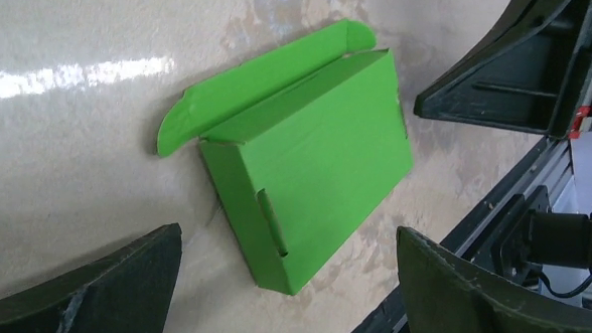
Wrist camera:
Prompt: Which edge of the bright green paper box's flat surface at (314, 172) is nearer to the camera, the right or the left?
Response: the left edge

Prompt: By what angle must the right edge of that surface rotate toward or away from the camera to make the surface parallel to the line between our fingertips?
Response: turn it toward the camera by 47 deg

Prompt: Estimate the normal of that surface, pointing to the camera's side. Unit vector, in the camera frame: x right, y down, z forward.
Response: x=0.72, y=0.04, z=-0.69

